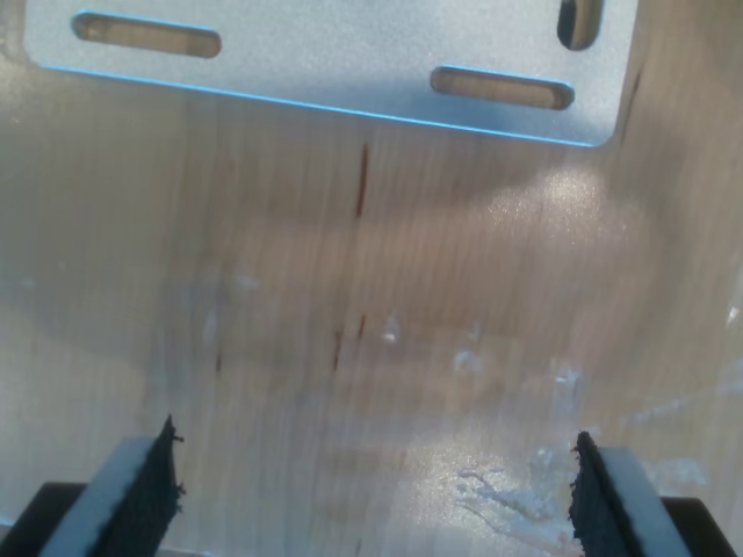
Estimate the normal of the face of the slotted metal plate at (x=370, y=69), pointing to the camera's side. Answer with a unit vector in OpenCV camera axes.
(0.01, 0.21, -0.98)
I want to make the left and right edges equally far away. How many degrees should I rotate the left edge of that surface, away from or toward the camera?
0°
